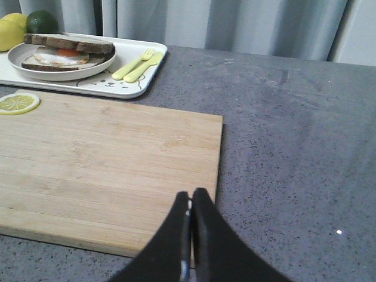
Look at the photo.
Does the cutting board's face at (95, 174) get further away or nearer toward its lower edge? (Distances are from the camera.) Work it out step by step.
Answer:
Normal (right, down, forward): (0.06, -0.79, -0.61)
Result: Nearer
